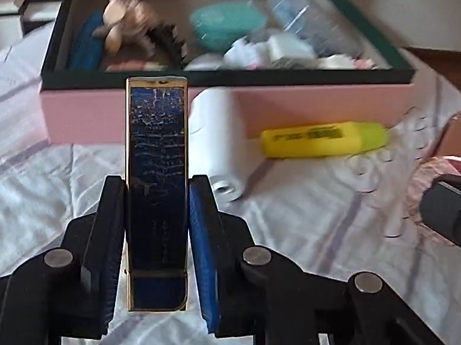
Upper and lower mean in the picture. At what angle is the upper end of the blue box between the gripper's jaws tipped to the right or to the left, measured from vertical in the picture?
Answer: 1 degree to the left
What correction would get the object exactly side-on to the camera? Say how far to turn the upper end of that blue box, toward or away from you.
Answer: 0 degrees
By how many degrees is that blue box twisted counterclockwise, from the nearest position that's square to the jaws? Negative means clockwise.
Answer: 1
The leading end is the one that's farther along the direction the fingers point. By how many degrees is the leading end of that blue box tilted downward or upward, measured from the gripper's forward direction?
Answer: 58 degrees upward
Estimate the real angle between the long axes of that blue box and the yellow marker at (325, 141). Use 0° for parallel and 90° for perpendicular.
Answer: 89 degrees
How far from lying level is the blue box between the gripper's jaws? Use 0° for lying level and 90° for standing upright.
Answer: 35 degrees
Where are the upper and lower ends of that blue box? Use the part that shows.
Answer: (155, 76) and (159, 312)
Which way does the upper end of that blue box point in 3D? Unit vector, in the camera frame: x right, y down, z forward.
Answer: (-0.05, -1.00, 0.06)
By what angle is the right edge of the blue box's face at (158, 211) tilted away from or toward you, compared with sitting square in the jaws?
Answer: 2 degrees toward me
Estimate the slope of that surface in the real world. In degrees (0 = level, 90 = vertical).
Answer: 36 degrees
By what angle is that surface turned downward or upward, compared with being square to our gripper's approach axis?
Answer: 31 degrees upward
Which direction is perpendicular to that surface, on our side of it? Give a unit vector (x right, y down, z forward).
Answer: (0.19, -0.06, -0.98)
